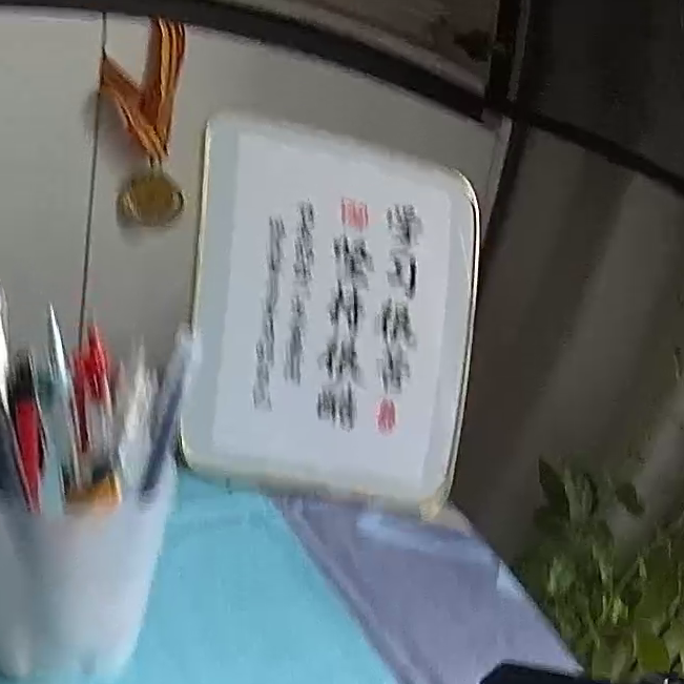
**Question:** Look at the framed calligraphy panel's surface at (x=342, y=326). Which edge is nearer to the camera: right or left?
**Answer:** Left

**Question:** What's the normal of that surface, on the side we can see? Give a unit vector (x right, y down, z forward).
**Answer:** [0.38, -0.04, -0.93]

